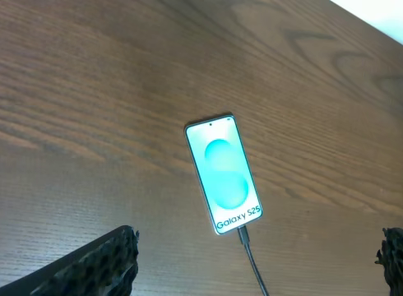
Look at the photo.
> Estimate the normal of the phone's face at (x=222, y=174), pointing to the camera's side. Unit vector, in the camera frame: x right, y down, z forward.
(0.22, -0.05, -0.97)
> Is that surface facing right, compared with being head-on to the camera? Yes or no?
Yes
